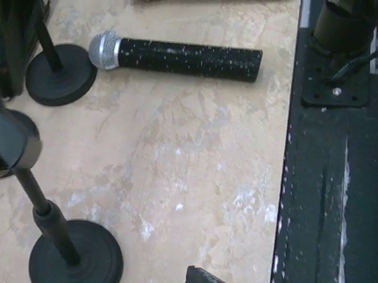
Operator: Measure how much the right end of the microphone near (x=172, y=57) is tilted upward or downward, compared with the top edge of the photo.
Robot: down by 7 degrees
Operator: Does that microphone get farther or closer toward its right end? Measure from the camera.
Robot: closer
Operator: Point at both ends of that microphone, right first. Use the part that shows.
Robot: (x=259, y=68) and (x=89, y=46)
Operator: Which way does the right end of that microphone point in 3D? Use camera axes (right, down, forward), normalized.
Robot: (0.98, 0.20, -0.07)
